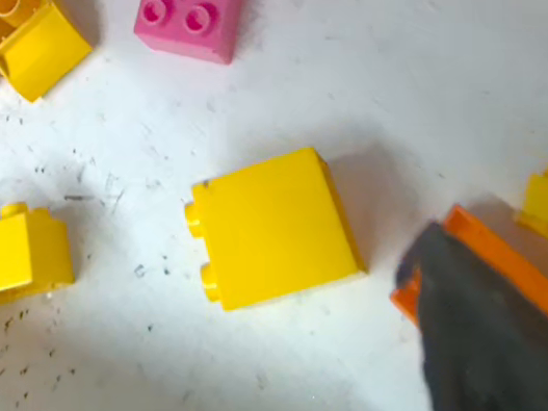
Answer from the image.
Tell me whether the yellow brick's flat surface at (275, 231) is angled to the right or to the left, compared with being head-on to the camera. left
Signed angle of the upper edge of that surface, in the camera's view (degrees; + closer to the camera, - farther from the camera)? -3
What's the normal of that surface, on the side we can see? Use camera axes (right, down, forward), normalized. [-0.17, -0.09, -0.98]
